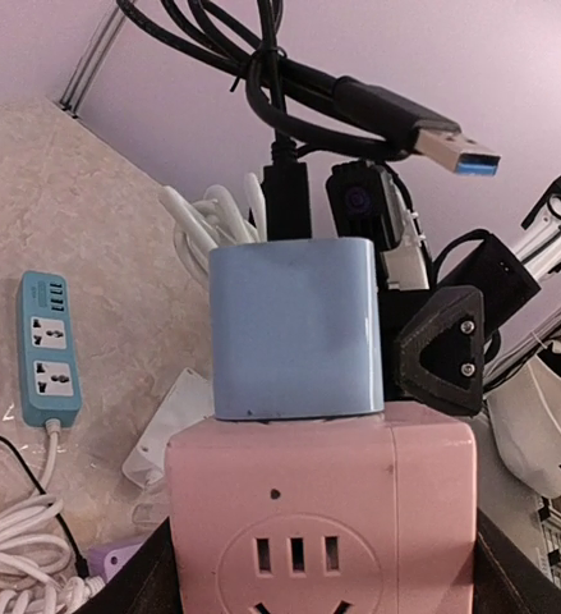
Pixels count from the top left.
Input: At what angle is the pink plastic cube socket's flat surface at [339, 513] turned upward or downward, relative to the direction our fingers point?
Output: 35 deg upward
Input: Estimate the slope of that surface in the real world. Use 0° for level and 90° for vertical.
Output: 56 deg
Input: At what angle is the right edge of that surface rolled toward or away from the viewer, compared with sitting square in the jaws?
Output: 2 deg away from the viewer
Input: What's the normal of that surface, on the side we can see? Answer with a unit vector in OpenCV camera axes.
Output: x=-0.06, y=-0.15, z=-0.99
